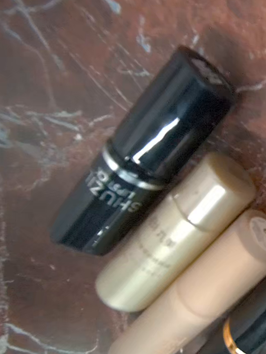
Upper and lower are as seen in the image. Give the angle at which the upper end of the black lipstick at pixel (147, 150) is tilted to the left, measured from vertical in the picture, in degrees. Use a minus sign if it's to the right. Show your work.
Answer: Ends: upper (211, 64); lower (72, 249)
Result: -37
